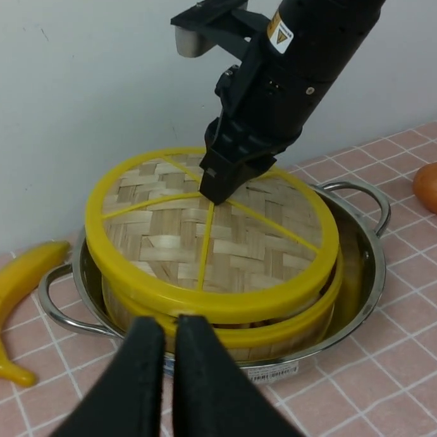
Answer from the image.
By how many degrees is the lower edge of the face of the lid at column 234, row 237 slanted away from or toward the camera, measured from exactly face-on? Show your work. Normal (right, down, forward): x=0.09, y=-0.74, z=-0.67
Result: 46 deg toward the camera
